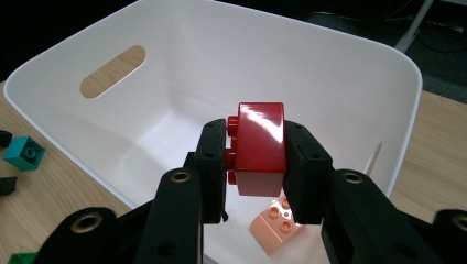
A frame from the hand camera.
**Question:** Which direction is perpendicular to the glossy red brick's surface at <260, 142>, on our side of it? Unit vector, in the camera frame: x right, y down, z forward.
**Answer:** x=-0.06, y=-0.48, z=-0.87

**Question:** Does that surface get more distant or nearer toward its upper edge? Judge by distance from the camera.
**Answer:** More distant.

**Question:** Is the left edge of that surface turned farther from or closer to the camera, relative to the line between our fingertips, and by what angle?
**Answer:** 4 degrees farther from the camera.

